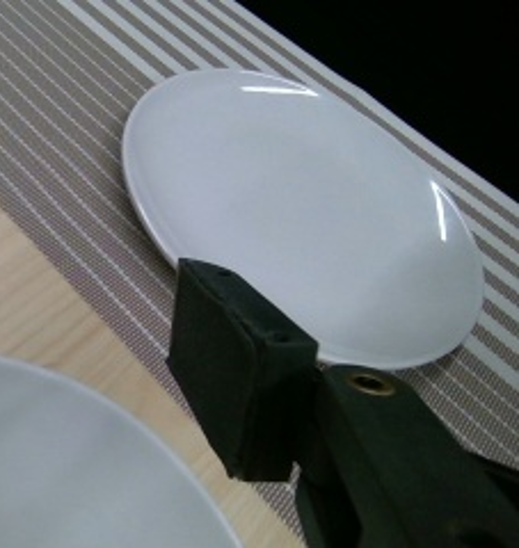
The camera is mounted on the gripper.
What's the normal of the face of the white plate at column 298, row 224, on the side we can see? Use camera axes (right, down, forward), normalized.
x=0.51, y=-0.52, z=-0.69
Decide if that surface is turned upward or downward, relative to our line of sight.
Upward
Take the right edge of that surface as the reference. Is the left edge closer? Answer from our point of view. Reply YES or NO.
YES
